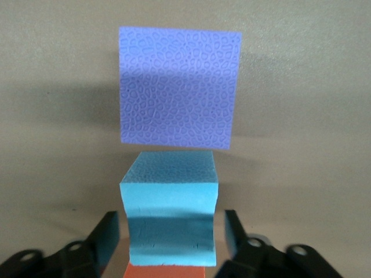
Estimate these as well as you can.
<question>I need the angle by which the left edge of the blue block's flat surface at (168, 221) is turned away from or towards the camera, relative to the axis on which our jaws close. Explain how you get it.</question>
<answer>Normal (right, down, forward): (-0.07, 0.26, -0.96)
Line between the fingertips: (1.00, -0.01, 0.00)
Result: away from the camera by 4 degrees</answer>
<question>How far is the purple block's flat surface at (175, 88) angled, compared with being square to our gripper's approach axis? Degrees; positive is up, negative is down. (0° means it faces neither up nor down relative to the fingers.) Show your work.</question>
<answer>Normal (right, down, forward): (-0.04, 0.30, -0.95)
Fingers: (0.00, -0.11, 0.99)
Result: -11</answer>
